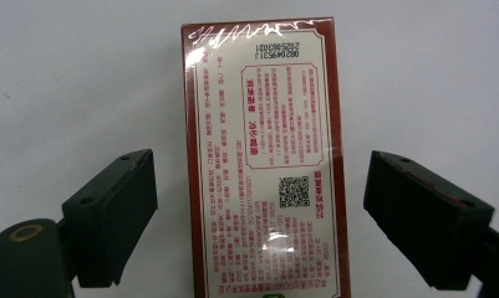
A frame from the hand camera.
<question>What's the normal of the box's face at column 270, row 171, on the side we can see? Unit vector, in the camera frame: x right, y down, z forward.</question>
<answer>(0.06, 0.00, -1.00)</answer>
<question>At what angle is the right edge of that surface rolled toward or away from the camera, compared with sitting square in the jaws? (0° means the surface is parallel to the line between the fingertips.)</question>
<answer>0 deg.</answer>
